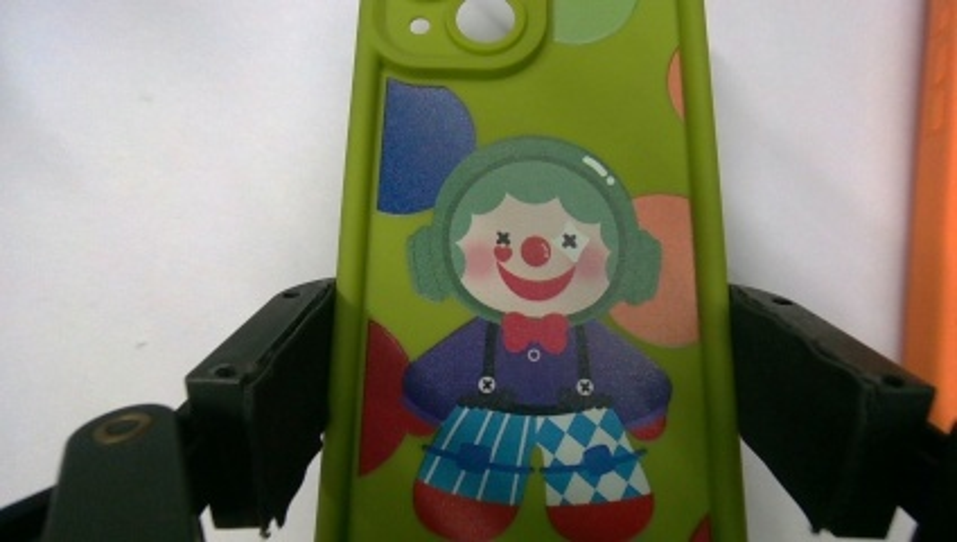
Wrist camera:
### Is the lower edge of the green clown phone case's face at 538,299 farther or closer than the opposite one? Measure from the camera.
Closer.

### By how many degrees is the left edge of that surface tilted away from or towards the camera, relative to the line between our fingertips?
2 deg away from the camera.

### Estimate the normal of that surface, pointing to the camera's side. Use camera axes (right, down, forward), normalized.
(-0.03, -0.21, -0.98)

